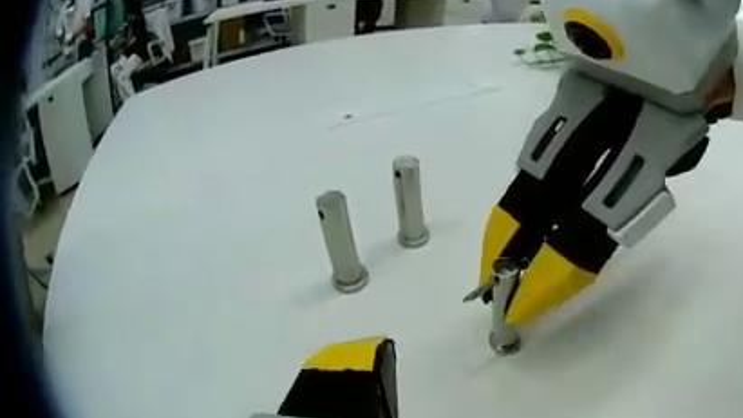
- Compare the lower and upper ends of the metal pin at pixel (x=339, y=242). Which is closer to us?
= upper
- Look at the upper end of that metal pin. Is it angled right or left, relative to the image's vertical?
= left
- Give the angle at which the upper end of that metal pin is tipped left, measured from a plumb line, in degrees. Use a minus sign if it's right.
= -1
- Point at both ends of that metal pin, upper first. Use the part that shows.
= (x=328, y=191) and (x=354, y=292)
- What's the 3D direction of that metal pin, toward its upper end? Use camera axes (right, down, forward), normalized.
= [-0.13, -0.83, -0.55]
